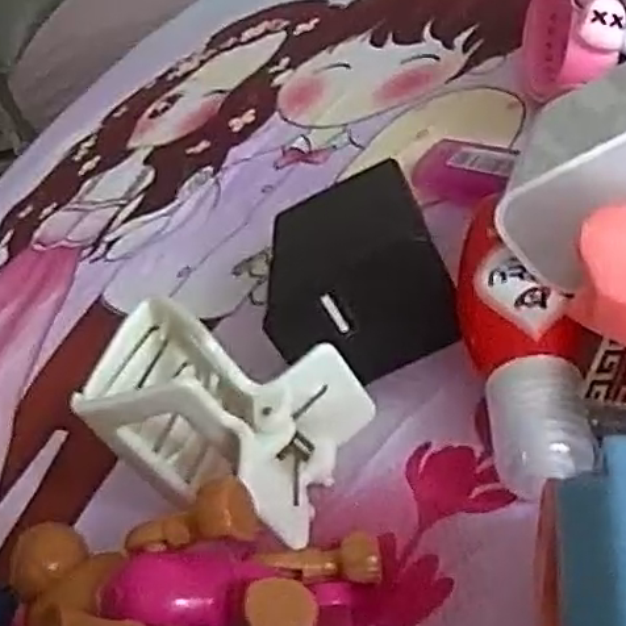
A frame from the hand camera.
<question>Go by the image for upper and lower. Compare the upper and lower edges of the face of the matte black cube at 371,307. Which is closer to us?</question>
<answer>upper</answer>
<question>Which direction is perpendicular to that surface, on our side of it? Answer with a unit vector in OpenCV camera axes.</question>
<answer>(-0.01, 0.50, -0.87)</answer>
